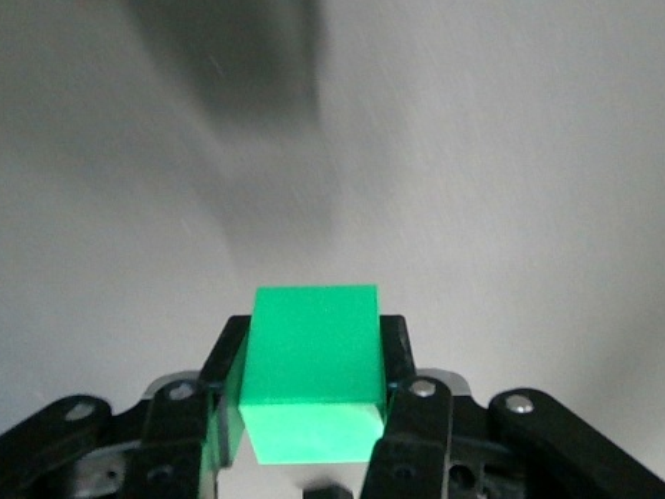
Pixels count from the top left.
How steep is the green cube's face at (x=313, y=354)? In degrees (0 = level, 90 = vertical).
82°
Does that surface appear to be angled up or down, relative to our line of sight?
up
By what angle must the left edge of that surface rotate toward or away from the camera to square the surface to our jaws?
0°
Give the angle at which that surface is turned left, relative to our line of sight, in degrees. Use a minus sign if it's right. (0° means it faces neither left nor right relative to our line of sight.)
4
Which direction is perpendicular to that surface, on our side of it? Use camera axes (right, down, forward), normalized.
x=-0.04, y=-0.68, z=-0.73
